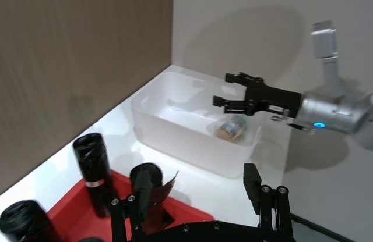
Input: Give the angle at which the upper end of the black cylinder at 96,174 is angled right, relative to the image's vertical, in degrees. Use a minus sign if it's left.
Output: -13
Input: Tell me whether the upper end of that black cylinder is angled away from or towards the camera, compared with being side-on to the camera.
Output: Towards the camera.
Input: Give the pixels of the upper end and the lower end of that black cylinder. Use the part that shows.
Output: 87,134 and 106,216
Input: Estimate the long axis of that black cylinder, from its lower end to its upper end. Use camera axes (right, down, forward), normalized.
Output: x=0.00, y=-0.86, z=-0.51
